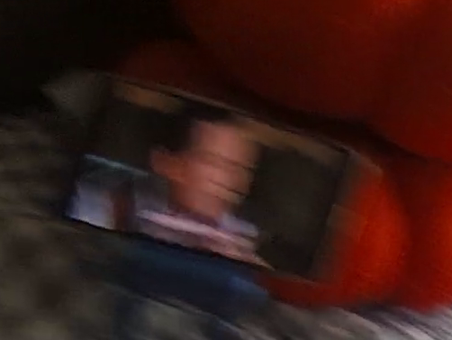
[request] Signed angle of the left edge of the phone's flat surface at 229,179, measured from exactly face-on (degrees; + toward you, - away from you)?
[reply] 11
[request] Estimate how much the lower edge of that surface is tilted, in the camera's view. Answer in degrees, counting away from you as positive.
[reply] -4
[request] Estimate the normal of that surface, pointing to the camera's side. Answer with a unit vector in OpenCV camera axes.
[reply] (0.18, -0.09, -0.98)
